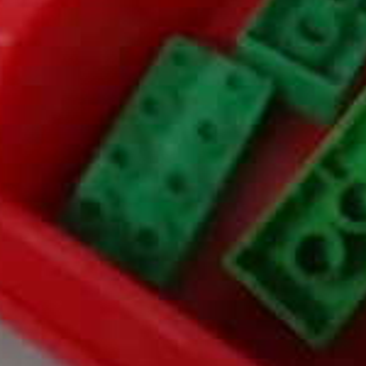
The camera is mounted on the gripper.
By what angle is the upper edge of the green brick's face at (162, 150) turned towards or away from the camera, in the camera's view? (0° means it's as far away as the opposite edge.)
24° away.
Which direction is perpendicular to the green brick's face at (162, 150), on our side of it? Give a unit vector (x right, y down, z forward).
x=0.04, y=-0.38, z=-0.92
